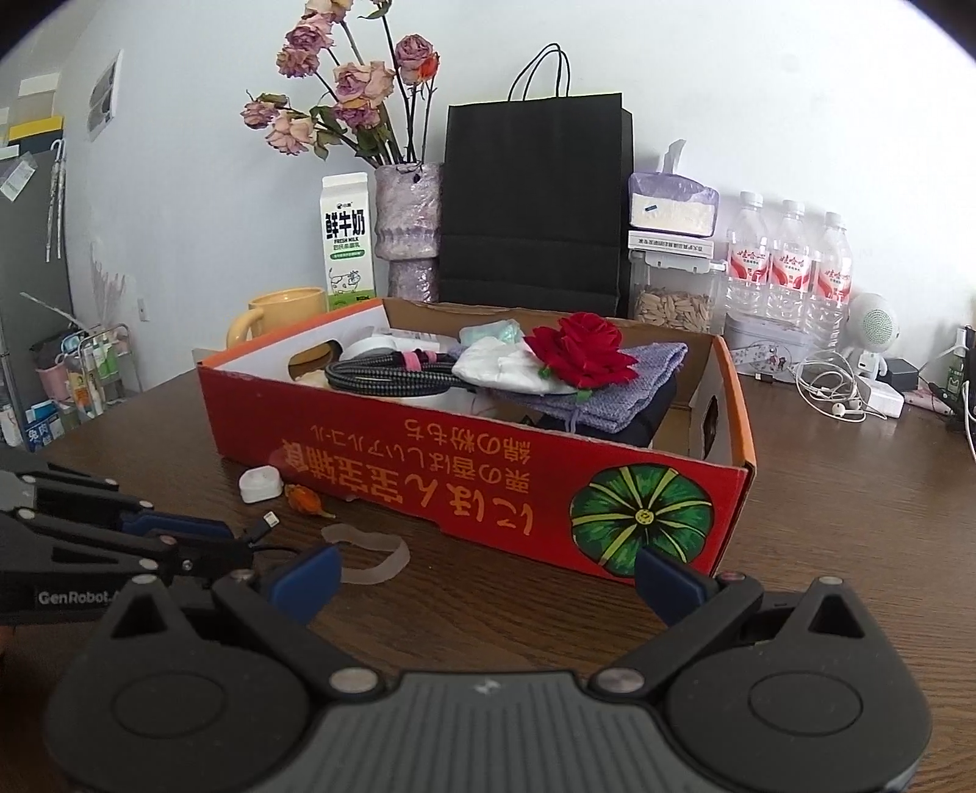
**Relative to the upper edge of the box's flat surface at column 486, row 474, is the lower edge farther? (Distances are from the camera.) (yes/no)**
yes

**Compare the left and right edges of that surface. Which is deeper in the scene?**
left

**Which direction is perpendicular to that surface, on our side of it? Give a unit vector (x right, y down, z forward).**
(-0.40, 0.38, -0.83)

